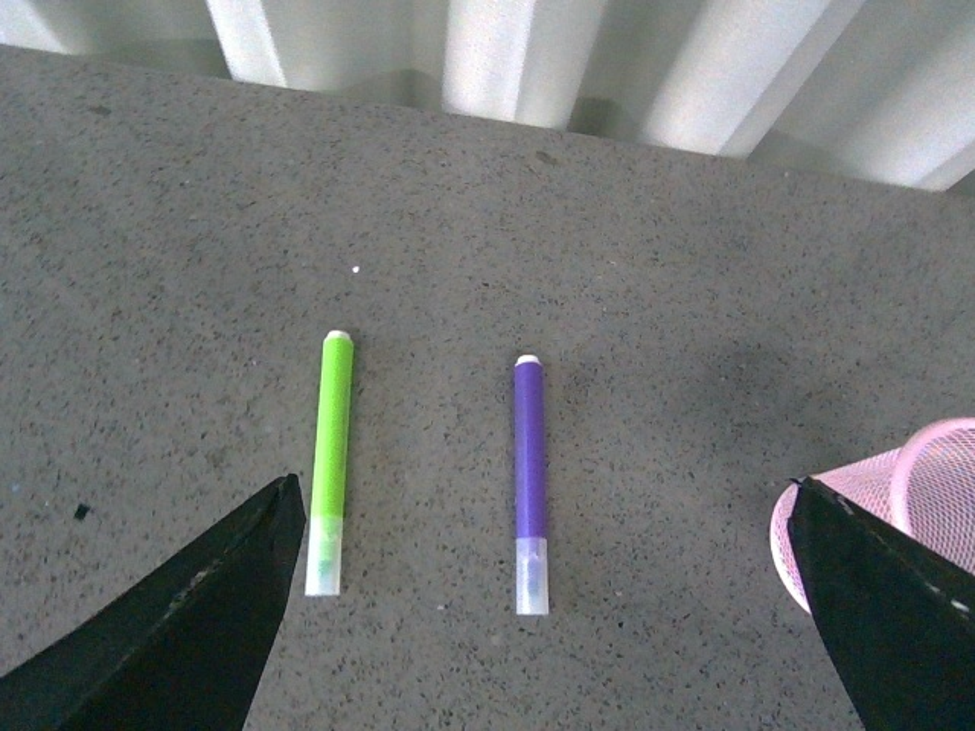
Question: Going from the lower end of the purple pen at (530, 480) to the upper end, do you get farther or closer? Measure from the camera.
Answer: Farther.

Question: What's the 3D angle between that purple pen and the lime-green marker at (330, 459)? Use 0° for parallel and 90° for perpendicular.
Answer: 3°.

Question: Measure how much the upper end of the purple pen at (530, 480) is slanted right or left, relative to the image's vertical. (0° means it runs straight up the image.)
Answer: Left by 1°.

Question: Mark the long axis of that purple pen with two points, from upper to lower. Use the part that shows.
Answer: (528, 355) and (531, 614)

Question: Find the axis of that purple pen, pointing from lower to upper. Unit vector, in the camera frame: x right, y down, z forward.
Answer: [0.01, -0.91, 0.41]

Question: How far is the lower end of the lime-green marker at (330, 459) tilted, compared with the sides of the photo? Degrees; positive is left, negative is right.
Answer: 3

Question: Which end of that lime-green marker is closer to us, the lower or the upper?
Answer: Lower.

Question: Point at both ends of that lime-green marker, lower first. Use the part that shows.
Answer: (322, 595) and (338, 331)

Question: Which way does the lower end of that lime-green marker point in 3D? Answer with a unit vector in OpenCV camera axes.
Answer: [0.04, 0.92, -0.40]

